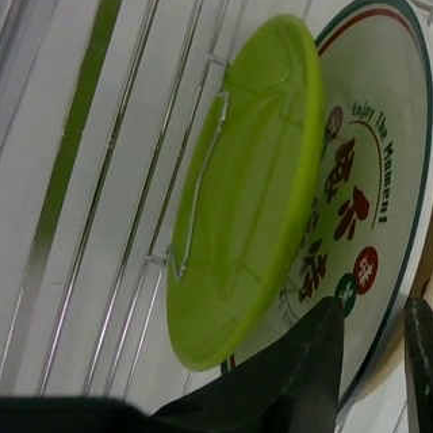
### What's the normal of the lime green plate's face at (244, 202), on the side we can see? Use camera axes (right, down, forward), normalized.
(-0.91, -0.24, -0.35)

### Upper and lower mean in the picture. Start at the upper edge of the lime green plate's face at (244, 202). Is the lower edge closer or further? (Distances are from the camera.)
Closer.

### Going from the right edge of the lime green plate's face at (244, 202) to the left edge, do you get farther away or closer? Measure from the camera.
Farther away.

